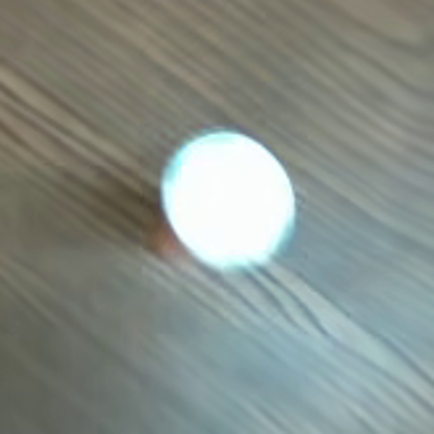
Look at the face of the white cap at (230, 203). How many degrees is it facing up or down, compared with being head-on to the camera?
0°
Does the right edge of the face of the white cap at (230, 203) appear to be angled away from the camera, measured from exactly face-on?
Yep
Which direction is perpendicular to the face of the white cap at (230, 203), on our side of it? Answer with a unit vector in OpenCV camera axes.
x=0.20, y=0.01, z=-0.98
